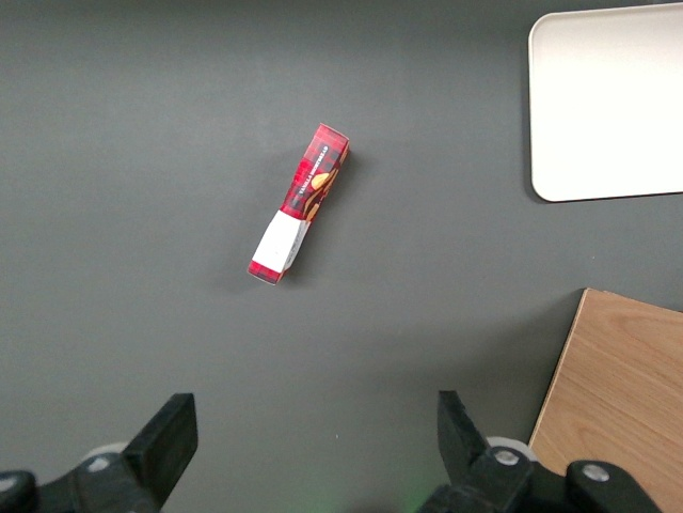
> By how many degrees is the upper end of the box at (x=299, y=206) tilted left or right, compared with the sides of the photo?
27° right
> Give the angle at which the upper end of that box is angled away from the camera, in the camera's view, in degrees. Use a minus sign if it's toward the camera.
0
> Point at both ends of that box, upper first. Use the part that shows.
(x=337, y=131) and (x=262, y=280)
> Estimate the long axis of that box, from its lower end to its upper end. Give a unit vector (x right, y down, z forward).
[0.45, -0.89, -0.06]
